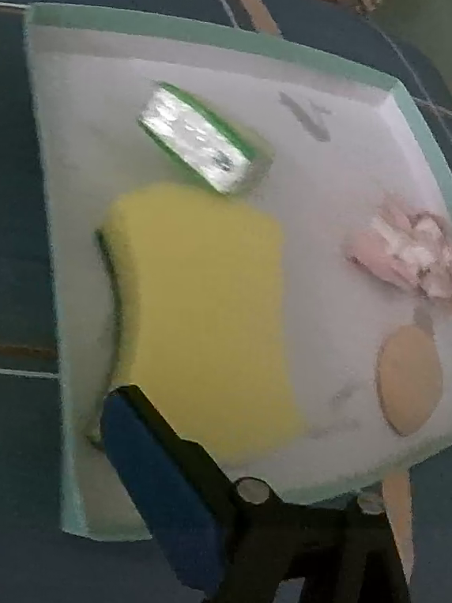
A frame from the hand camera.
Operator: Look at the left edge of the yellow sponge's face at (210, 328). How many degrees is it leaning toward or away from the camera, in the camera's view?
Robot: 29° toward
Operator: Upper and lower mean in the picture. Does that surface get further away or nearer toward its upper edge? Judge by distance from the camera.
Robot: Further away
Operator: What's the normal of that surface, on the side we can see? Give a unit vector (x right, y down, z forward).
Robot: [0.48, -0.36, -0.80]
